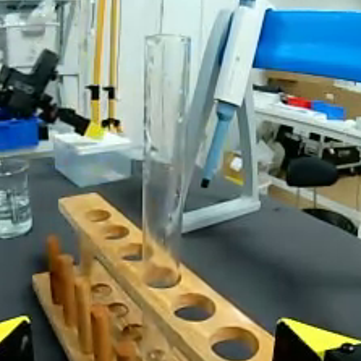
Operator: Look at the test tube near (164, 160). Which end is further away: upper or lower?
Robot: the lower end
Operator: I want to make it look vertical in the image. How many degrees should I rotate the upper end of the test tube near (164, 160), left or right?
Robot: turn it left by 2 degrees
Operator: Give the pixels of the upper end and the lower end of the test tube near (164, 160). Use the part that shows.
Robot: (168, 34) and (160, 287)
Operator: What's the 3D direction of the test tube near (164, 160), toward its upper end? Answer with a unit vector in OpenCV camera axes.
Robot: [0.05, -0.93, -0.36]
